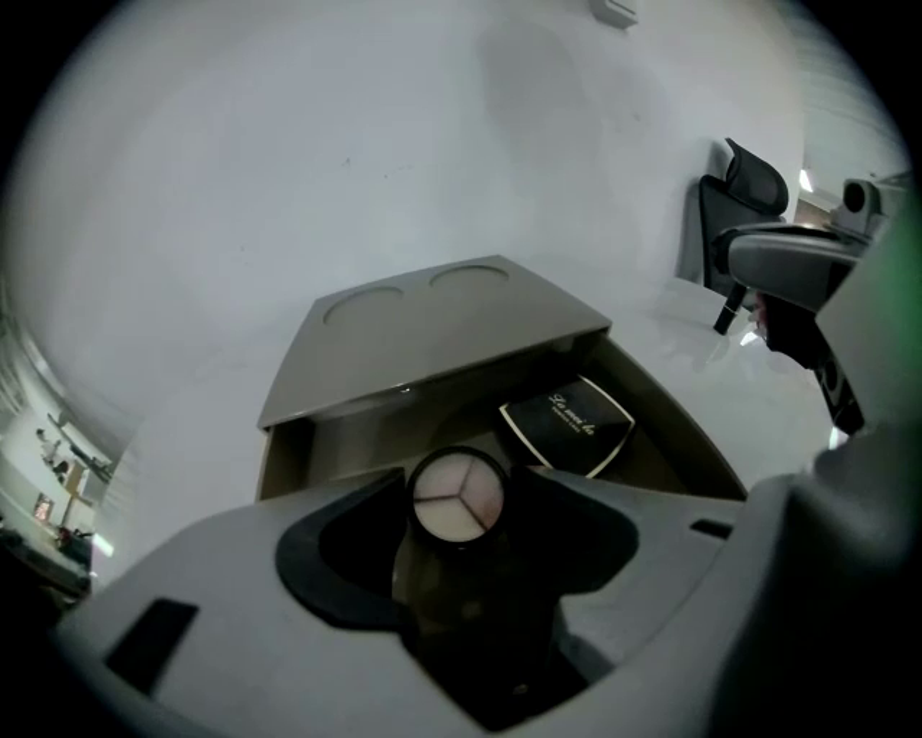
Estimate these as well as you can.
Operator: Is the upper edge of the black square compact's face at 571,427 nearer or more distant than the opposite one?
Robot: more distant
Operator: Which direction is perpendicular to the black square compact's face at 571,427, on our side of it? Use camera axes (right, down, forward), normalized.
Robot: x=-0.07, y=-0.70, z=-0.72
